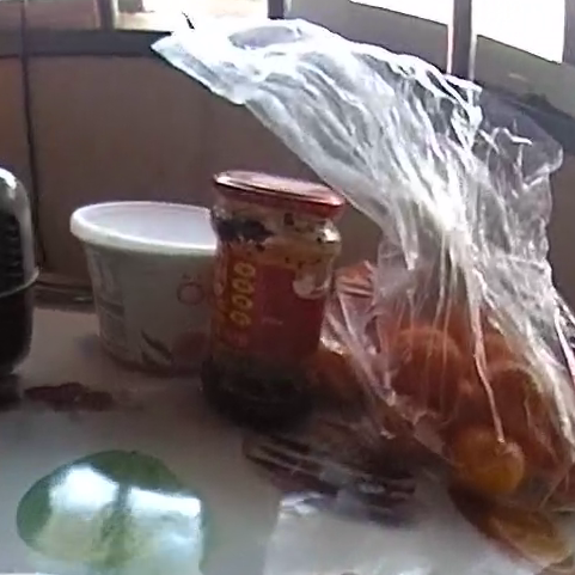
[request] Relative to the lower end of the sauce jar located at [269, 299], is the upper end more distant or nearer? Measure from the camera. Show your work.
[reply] Ends: upper [280, 176]; lower [253, 424]
Axis, lower to upper (right, down, forward): [0.16, -0.95, -0.27]
Result: nearer
